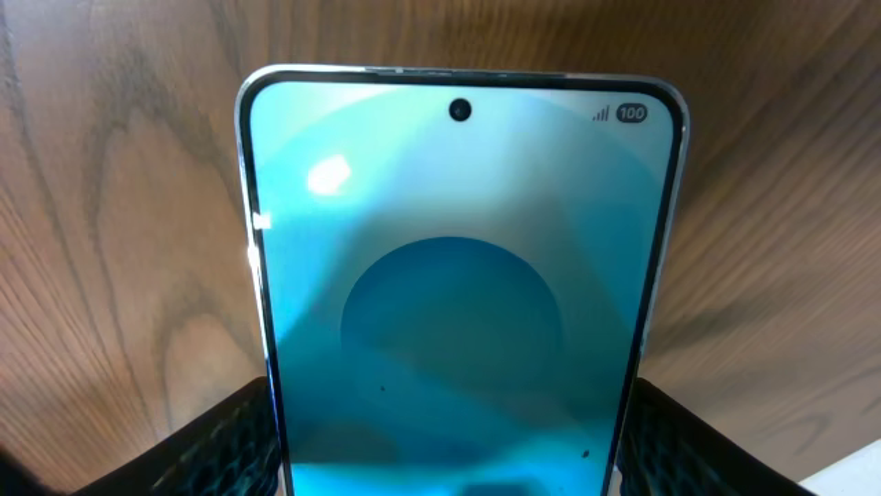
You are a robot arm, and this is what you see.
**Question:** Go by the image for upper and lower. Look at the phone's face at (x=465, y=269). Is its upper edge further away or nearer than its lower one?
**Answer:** nearer

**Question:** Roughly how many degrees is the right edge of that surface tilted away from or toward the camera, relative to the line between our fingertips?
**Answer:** 1 deg toward

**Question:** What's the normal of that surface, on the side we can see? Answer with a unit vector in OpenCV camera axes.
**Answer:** (-0.04, 0.33, -0.94)

